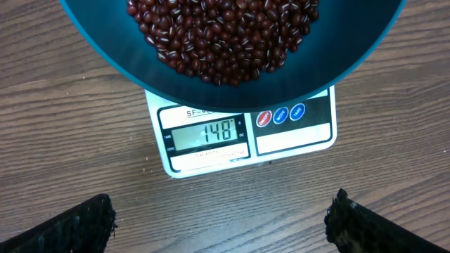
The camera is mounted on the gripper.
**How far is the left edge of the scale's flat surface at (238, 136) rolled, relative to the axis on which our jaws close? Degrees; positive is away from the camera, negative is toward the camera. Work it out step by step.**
Normal (right, down, forward): (0.08, 0.23, -0.97)
Line between the fingertips: (1.00, 0.01, 0.00)
Result: -5

